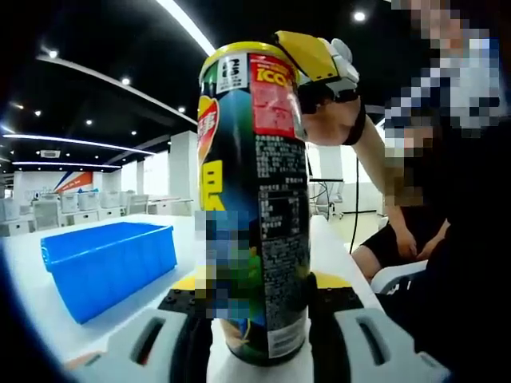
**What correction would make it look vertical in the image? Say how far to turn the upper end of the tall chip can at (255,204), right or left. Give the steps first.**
Ends: upper (248,42); lower (266,365)
Result: turn it 3 degrees right

